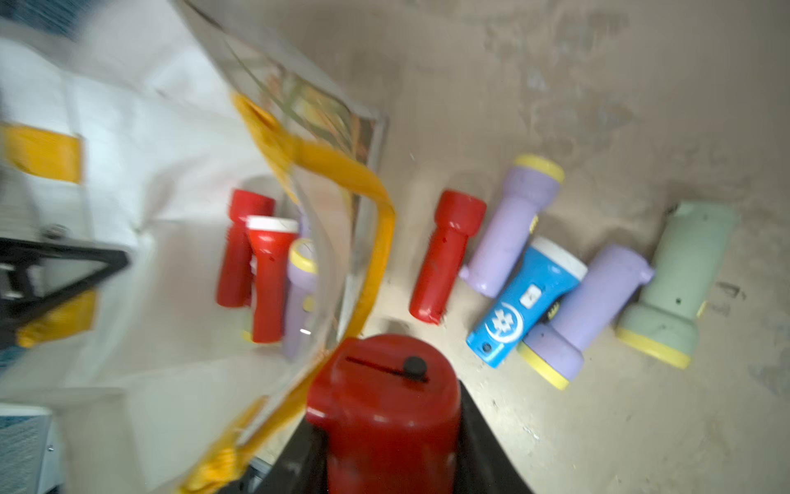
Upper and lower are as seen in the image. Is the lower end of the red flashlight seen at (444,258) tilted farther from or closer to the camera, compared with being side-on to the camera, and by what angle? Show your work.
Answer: Ends: lower (421,320); upper (466,194)
Axis, upper to lower (right, down, forward): x=-0.33, y=0.93, z=0.12
Result: 6° farther from the camera
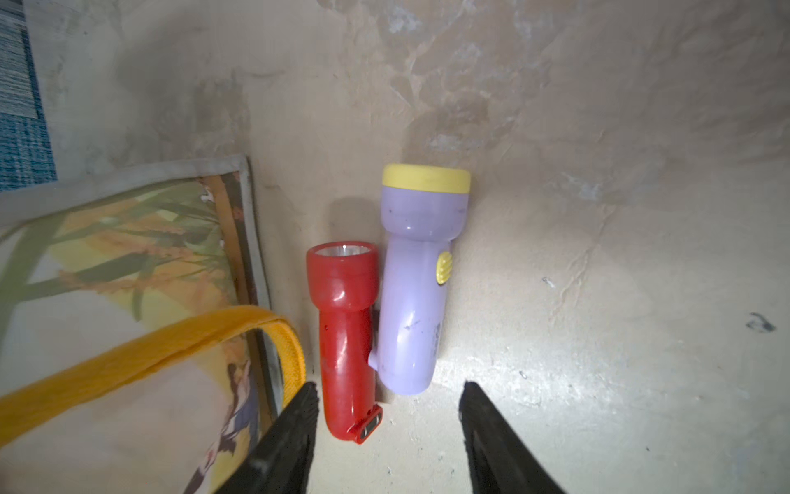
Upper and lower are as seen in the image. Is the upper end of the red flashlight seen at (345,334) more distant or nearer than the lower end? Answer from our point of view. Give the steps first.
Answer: Ends: upper (340,241); lower (351,445)
Axis, lower to upper (right, down, forward): x=-0.01, y=-0.97, z=-0.26
Result: Nearer
